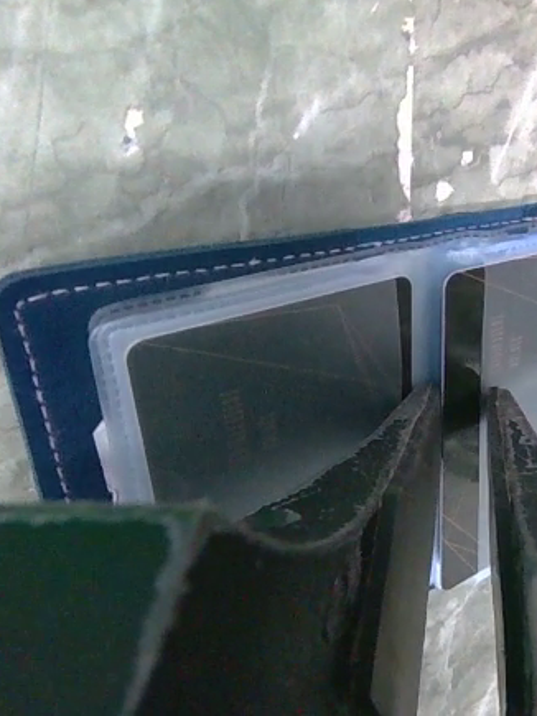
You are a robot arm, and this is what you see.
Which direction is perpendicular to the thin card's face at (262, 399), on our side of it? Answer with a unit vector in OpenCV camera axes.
x=0.35, y=0.36, z=-0.86
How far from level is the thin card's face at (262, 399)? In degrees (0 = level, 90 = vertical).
2°
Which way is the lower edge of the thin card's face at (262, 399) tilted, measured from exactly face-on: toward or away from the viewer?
away
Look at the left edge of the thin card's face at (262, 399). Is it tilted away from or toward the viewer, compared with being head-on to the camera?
toward
